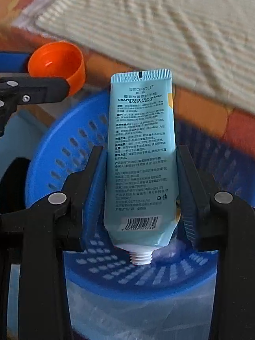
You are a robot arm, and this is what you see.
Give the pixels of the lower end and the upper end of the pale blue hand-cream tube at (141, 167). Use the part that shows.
(141, 265) and (140, 69)

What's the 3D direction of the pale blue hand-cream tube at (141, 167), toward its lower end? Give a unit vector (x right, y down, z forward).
x=-0.02, y=0.95, z=-0.32

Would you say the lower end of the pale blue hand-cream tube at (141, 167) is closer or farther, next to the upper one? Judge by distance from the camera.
Closer.

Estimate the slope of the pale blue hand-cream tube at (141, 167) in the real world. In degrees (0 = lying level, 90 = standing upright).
4°.

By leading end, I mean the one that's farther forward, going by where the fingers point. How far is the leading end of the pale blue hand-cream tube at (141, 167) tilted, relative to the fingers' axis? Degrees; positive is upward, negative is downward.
38

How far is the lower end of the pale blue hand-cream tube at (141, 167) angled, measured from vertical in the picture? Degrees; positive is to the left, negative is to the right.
0

